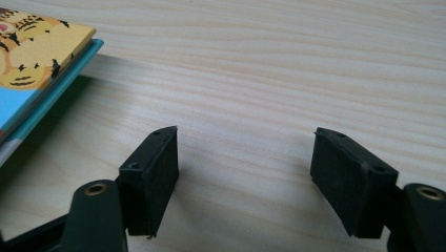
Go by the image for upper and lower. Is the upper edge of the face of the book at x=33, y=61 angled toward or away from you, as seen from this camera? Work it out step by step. Normal (right, down, forward): (0.03, -0.51, -0.86)
Result: away from me
